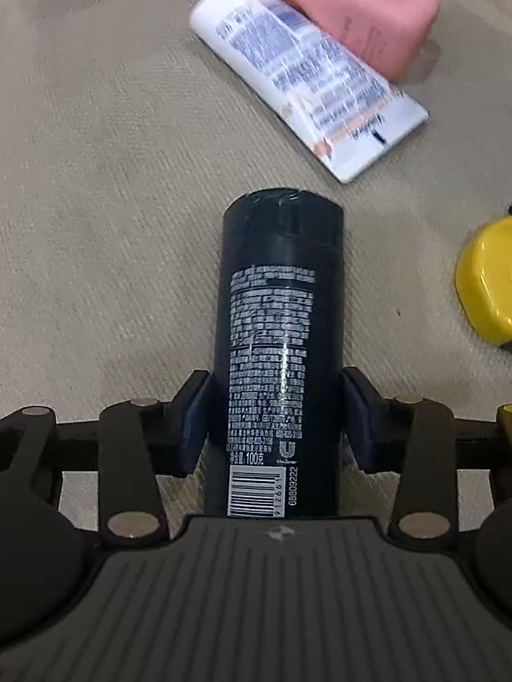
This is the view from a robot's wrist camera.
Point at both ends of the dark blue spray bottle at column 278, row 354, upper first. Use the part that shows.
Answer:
column 282, row 187 and column 275, row 520
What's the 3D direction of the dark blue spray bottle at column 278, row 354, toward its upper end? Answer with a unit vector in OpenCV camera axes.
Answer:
(0.04, -0.96, 0.26)
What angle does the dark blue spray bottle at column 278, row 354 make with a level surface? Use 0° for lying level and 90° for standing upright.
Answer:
1 deg
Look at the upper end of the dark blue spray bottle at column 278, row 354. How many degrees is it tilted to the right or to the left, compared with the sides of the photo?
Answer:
to the right by 1 deg
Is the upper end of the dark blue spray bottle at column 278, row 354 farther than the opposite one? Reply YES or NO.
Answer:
YES
